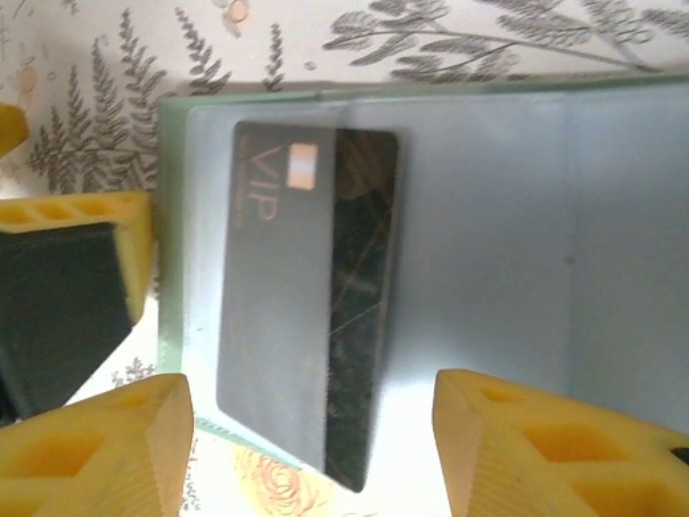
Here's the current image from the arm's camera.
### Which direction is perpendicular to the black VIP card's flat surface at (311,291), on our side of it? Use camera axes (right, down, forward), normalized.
(-0.52, 0.11, -0.85)

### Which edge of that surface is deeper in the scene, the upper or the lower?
The lower edge.

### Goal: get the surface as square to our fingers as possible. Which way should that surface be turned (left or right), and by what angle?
Turn it right by 38°.

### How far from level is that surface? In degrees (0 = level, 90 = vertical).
1°.

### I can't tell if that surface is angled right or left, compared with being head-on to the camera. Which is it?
Left.

